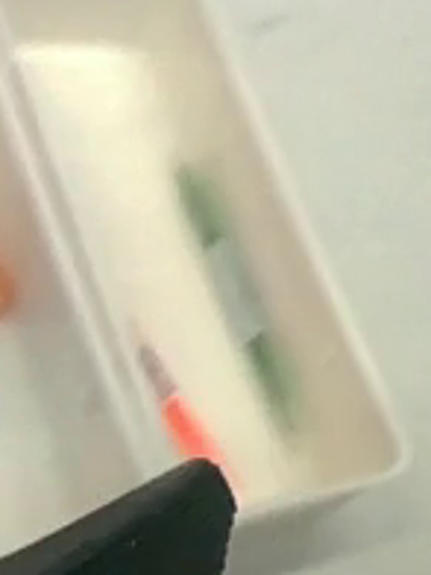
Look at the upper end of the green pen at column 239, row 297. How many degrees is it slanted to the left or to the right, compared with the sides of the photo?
left by 23 degrees
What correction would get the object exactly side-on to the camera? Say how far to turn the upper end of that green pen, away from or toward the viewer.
turn it toward the viewer by 26 degrees
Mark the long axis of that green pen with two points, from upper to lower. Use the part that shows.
column 184, row 166 and column 291, row 424
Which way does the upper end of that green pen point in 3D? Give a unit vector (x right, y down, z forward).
[-0.32, -0.84, 0.45]
